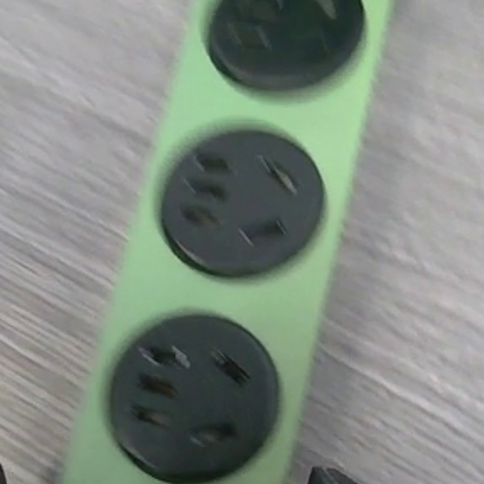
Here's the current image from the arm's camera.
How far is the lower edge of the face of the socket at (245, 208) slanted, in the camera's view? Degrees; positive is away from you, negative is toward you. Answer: -27
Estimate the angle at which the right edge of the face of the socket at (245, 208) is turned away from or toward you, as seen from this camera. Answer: toward by 1 degree
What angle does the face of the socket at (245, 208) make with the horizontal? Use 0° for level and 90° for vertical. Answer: 1 degree
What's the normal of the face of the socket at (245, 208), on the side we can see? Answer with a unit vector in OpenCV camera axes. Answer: x=-0.01, y=-0.41, z=-0.91
